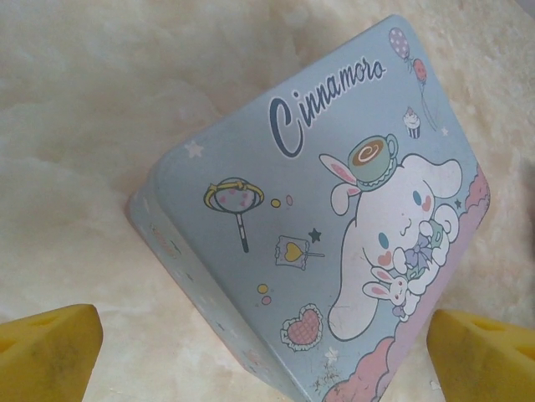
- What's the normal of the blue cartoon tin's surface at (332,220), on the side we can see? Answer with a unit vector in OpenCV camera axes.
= (0.52, -0.13, -0.85)
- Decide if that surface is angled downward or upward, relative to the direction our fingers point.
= Upward.
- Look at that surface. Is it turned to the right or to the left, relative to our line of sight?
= To the right.
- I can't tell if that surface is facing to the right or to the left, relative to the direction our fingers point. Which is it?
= To the right.
